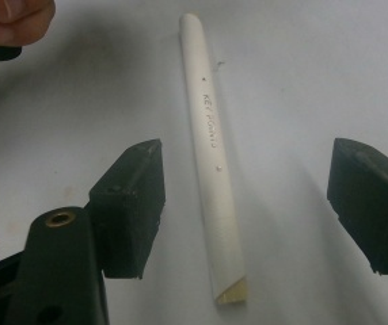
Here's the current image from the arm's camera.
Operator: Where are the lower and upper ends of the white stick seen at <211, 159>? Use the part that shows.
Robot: <231, 302> and <192, 13>
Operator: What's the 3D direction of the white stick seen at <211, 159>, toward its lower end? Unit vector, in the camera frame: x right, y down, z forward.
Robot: [0.09, 0.88, -0.46]
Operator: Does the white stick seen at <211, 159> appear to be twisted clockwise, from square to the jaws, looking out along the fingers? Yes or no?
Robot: no
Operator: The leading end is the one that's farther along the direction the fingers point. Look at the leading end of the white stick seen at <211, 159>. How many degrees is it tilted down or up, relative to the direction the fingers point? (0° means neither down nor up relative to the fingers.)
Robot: up by 46 degrees
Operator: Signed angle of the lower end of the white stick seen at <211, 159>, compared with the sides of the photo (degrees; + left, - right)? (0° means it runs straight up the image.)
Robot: -8
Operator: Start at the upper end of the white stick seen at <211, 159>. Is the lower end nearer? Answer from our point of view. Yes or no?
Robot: yes
